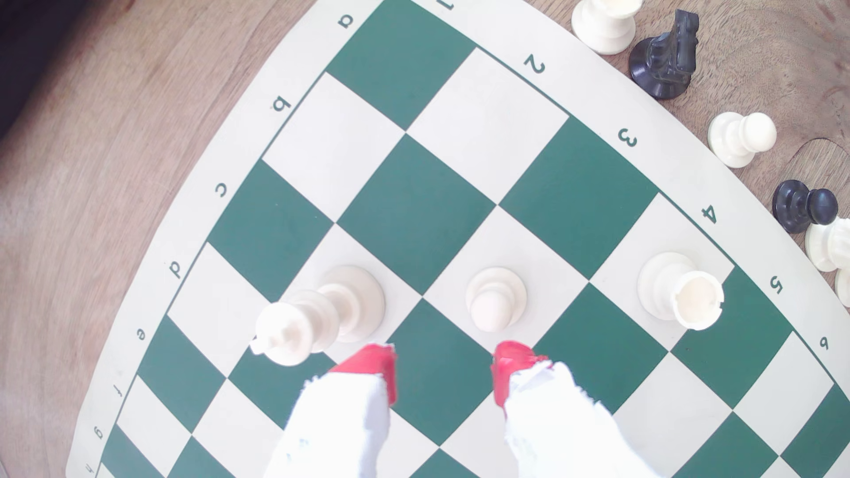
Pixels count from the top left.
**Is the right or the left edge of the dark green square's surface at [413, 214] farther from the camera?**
the left edge

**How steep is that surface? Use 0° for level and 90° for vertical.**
0 degrees

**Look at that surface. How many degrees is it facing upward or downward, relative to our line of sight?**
0 degrees

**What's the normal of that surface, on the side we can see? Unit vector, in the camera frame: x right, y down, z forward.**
[-0.18, 0.04, -0.98]

